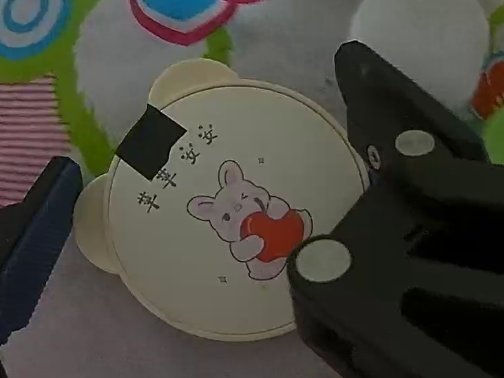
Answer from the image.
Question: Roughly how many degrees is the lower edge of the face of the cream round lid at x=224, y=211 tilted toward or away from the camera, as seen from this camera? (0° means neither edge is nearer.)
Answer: toward the camera by 4 degrees

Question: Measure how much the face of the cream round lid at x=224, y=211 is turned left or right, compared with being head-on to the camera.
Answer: 0 degrees

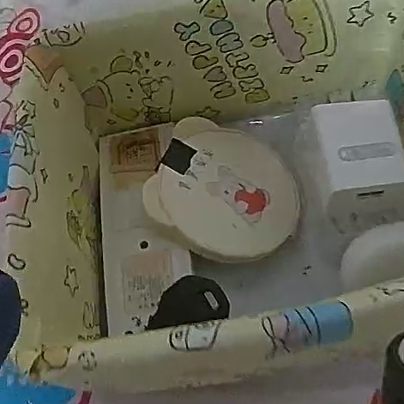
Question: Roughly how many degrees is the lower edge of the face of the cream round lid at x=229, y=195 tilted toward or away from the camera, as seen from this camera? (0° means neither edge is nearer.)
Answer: toward the camera by 27 degrees

